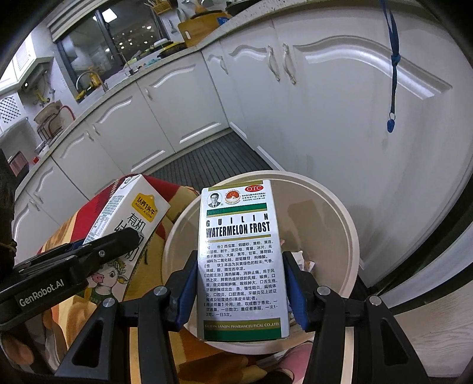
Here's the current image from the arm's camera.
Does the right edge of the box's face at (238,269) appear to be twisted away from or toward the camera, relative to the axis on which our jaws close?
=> toward
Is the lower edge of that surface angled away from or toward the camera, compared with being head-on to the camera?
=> toward
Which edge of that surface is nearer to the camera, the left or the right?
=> right
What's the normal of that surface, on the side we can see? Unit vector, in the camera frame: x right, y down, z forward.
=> x=-0.18, y=-0.59, z=-0.79
